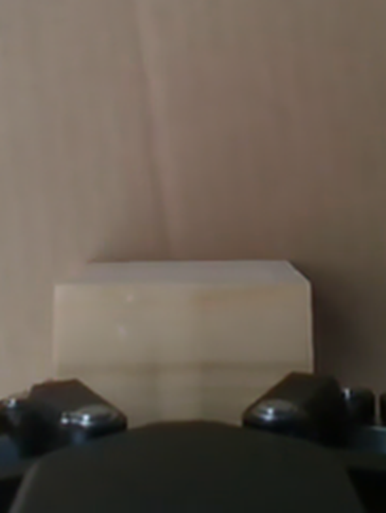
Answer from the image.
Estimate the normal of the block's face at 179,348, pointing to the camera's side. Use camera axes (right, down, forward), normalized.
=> x=-0.06, y=-0.10, z=-0.99
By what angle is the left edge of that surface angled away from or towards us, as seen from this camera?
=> 4 deg away.
